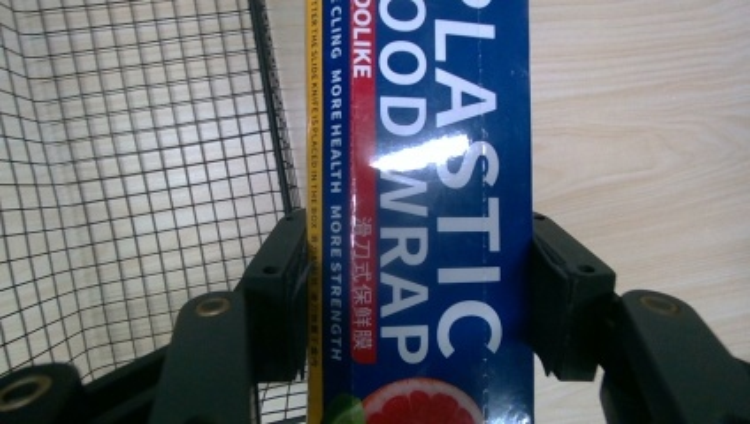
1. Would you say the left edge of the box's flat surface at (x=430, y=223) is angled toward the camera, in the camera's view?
yes
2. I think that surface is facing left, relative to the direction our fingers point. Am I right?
no
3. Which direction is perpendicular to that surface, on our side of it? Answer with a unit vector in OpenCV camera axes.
[0.17, -0.08, -0.98]
